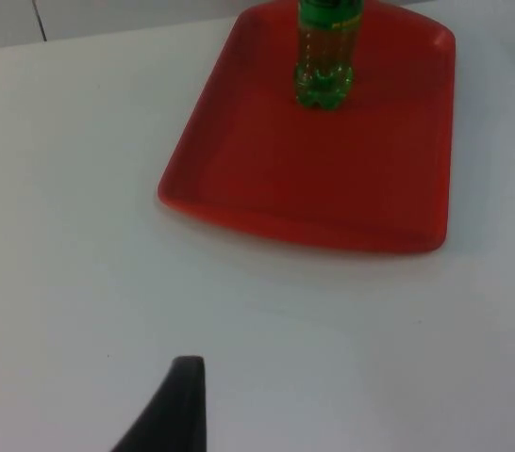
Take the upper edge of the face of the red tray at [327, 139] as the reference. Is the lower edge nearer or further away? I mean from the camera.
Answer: Nearer
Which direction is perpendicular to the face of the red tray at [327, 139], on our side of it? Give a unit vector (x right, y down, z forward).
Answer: [0.02, -0.65, -0.76]
